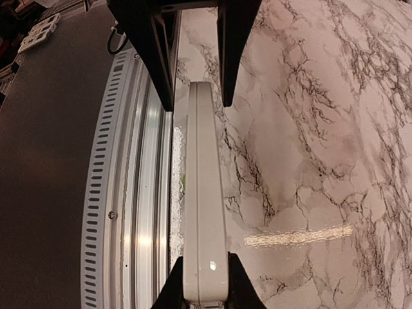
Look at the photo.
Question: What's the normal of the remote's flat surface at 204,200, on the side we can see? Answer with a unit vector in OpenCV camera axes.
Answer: x=0.01, y=-0.67, z=-0.75

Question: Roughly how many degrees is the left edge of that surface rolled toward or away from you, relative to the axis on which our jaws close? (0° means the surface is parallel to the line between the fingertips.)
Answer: 0 deg

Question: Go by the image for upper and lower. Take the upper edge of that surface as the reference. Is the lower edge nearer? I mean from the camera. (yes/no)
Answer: yes

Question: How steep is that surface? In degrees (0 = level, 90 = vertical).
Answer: 22 deg

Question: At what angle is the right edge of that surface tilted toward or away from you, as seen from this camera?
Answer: 1 deg away

